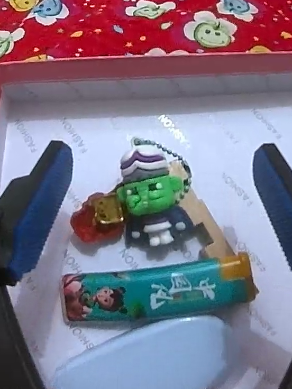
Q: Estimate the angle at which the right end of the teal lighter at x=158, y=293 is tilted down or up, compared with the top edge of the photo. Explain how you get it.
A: Ends: right x=252, y=272; left x=62, y=301
Result: up by 9 deg
